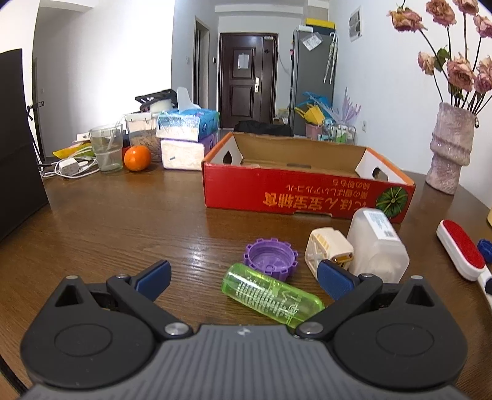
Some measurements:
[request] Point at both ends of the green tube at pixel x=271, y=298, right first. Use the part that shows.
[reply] x=318, y=319 and x=225, y=274
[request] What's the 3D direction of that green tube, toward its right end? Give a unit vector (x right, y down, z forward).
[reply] [0.85, 0.31, -0.43]
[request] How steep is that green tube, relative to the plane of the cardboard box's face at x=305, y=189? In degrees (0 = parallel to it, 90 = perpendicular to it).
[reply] 25°
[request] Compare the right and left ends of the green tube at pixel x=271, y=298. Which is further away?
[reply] the left end
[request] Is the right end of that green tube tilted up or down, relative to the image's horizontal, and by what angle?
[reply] down by 25°
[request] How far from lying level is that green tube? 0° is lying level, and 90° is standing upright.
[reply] 3°
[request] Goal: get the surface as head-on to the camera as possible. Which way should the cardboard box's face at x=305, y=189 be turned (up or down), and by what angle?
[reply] turn it up by 28°
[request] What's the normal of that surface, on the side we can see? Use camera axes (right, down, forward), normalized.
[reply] [-0.11, 0.51, -0.85]
